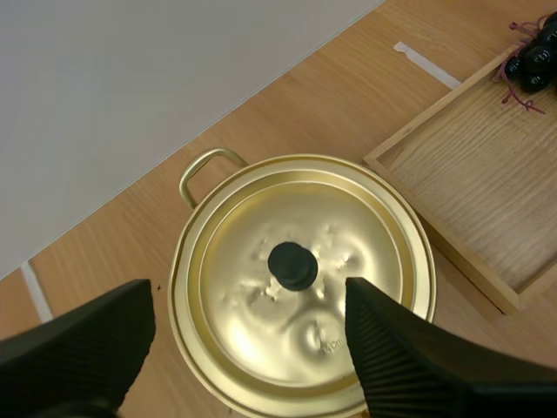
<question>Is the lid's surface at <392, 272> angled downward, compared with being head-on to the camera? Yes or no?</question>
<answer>no</answer>
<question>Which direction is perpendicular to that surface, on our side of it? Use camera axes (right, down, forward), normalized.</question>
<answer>(-0.19, -0.37, -0.91)</answer>
